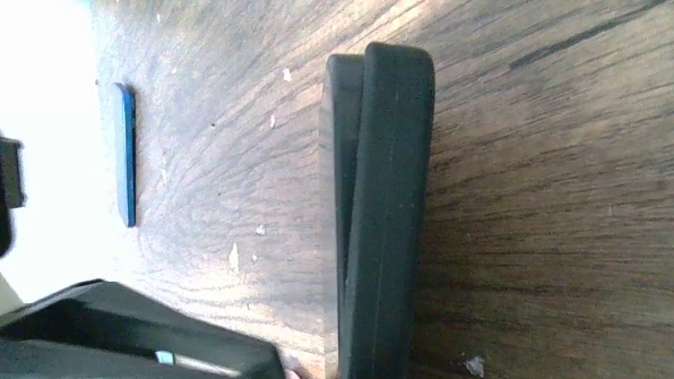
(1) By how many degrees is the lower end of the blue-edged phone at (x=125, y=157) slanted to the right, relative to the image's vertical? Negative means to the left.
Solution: 2
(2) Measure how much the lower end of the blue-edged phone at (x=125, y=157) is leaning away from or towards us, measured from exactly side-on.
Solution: 14° away from us
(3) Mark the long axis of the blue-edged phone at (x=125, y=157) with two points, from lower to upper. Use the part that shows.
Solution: (x=128, y=226) and (x=122, y=84)
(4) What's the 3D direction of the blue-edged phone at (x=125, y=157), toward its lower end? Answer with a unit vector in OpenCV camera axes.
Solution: [-0.16, 0.95, 0.25]
